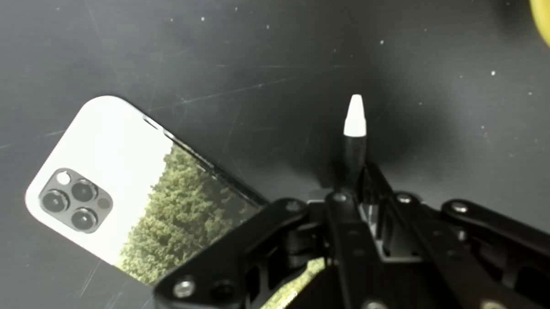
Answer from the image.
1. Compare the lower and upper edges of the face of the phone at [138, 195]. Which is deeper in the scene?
lower
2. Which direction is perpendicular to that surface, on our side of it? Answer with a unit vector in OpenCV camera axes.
x=-0.03, y=0.26, z=-0.96
